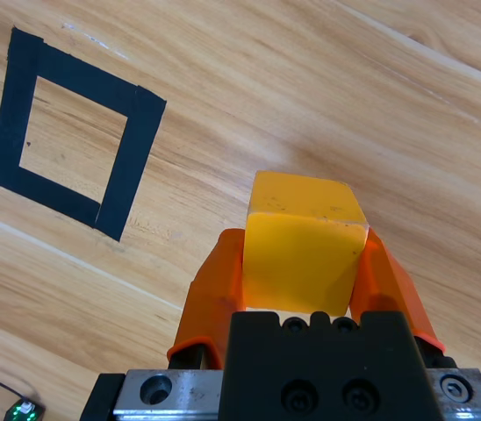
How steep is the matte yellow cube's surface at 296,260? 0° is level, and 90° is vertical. 10 degrees.
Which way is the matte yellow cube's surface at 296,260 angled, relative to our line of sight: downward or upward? Downward.
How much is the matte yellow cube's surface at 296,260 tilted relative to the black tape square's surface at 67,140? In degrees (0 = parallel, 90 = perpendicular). 10 degrees.
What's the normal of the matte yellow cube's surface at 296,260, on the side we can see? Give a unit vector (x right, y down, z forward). [-0.13, 0.41, -0.90]
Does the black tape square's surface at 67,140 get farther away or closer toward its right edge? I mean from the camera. Closer.
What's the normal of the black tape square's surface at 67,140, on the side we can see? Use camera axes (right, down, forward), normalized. [-0.23, 0.26, -0.94]
